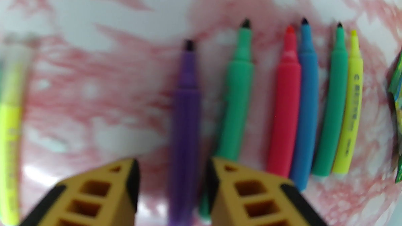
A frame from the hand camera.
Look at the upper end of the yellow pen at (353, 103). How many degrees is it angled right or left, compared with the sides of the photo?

right by 6 degrees

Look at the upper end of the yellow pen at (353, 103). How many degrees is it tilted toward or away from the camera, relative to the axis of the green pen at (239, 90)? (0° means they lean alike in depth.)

toward by 1 degree

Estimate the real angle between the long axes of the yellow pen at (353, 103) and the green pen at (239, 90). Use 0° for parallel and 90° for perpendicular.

2 degrees

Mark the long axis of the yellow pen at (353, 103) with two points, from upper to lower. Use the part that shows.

(354, 30) and (339, 174)

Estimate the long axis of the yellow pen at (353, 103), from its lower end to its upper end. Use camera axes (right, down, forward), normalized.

[0.17, -0.98, -0.04]

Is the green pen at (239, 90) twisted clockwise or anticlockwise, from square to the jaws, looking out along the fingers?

clockwise

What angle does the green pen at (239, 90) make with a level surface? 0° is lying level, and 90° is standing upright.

4 degrees

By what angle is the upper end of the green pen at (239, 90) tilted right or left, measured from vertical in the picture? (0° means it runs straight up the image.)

right by 8 degrees

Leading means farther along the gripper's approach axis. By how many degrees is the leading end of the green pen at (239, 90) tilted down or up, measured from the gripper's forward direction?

up by 50 degrees

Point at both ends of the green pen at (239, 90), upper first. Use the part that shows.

(246, 18) and (226, 159)

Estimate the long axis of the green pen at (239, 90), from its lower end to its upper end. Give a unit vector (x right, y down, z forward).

[0.16, -0.99, 0.00]

